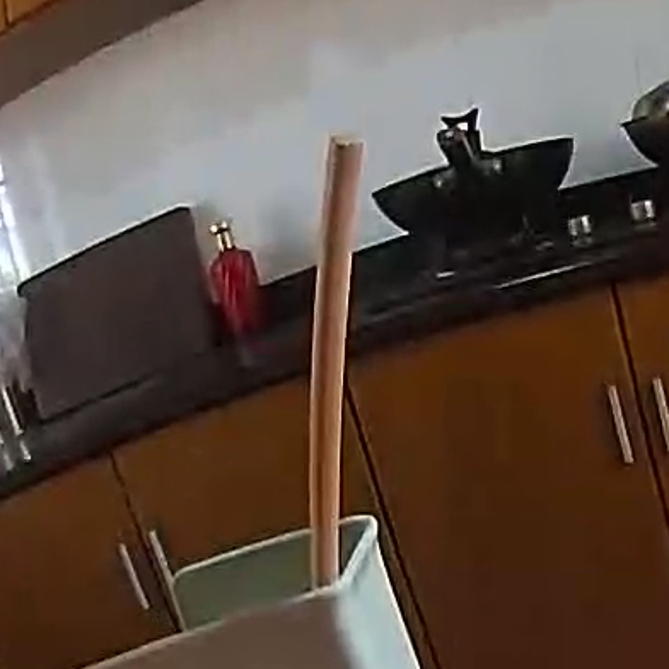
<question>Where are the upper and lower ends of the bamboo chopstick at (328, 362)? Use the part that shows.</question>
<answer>(348, 139) and (325, 587)</answer>
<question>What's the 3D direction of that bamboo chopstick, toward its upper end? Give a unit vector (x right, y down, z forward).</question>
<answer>[0.02, -0.90, -0.43]</answer>
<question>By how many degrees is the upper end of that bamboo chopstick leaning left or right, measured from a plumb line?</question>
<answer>Right by 18 degrees.</answer>
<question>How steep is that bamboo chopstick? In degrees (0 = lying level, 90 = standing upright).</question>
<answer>61 degrees.</answer>
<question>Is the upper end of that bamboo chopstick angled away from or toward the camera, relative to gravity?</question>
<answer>Toward.</answer>
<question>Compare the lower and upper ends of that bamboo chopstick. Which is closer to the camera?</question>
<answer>Upper.</answer>
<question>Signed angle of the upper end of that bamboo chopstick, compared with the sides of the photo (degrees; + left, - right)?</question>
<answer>-3</answer>
